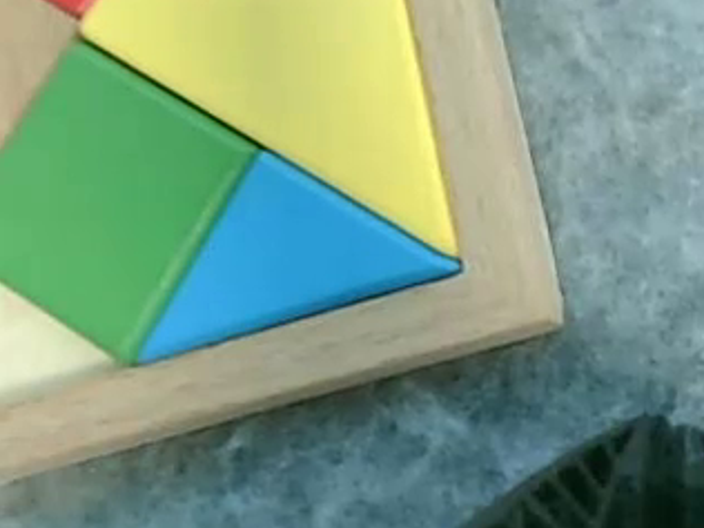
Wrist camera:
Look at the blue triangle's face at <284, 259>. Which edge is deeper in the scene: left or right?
The left edge.
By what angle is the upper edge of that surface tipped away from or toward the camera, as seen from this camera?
7° away from the camera.
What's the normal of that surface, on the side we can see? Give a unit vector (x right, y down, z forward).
[-0.46, -0.10, -0.88]
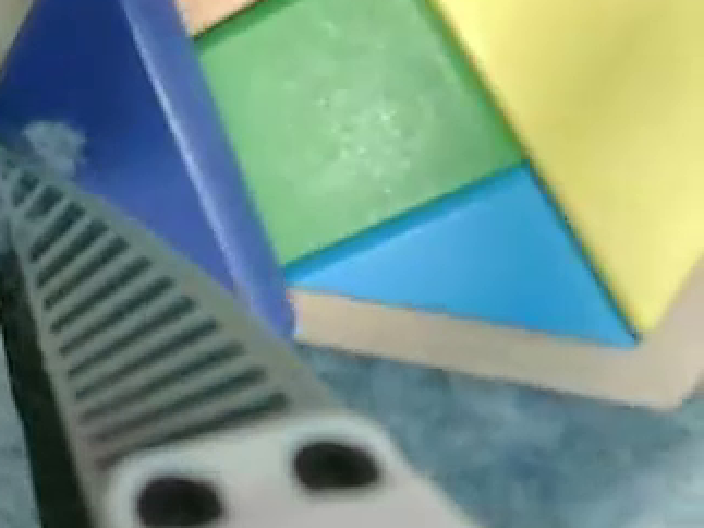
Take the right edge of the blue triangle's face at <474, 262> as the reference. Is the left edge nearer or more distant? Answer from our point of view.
Nearer.
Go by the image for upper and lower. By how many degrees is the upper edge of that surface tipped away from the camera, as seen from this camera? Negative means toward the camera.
-42
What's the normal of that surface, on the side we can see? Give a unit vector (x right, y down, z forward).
[0.20, 0.65, -0.73]
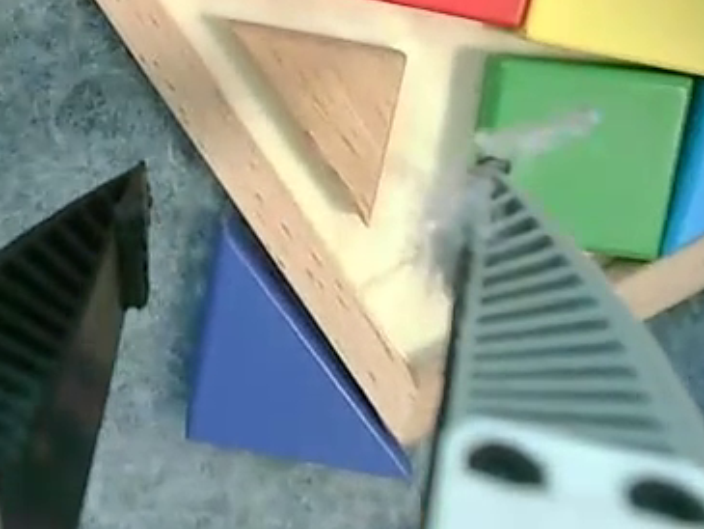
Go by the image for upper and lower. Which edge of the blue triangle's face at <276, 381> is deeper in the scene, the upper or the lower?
The lower edge.
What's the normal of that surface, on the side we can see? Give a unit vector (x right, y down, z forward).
[0.12, 0.35, -0.93]
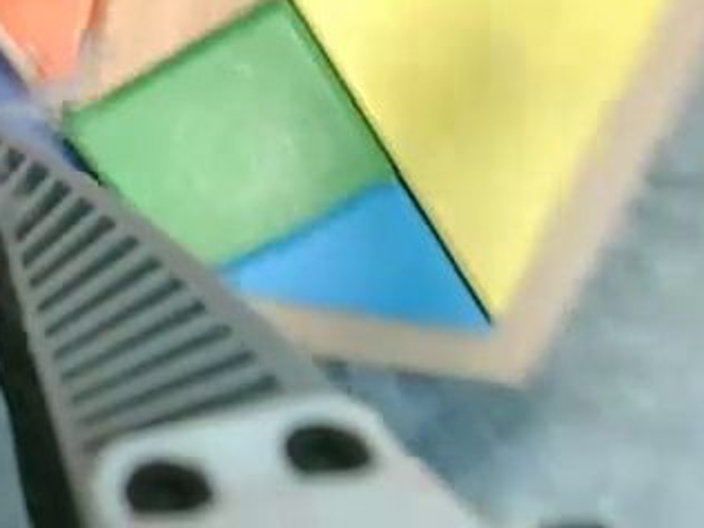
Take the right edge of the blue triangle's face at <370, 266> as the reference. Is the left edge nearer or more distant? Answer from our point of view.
Nearer.
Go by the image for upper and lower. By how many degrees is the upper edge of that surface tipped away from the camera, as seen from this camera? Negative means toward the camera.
-41
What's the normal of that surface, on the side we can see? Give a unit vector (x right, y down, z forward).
[0.31, 0.62, -0.73]
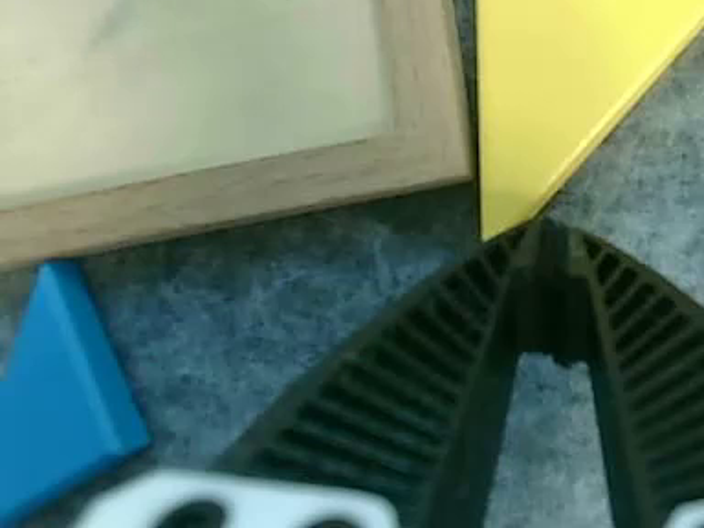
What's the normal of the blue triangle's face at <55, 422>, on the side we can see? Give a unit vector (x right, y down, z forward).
[-0.31, -0.03, -0.95]
